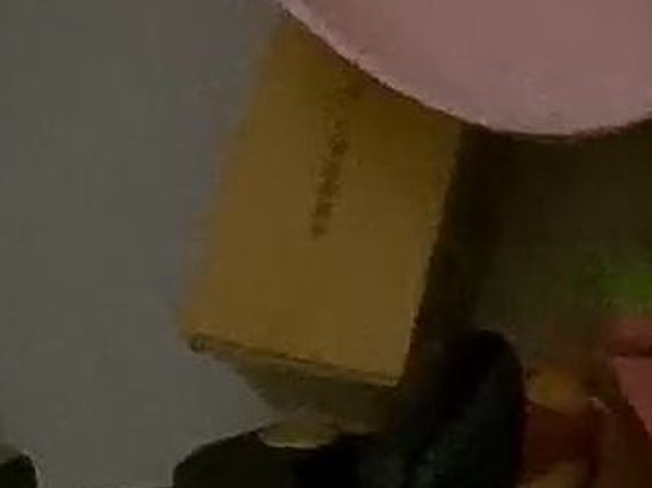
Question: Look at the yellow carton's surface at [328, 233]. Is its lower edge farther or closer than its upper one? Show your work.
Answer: Normal (right, down, forward): [-0.29, -0.25, -0.92]
Result: Closer

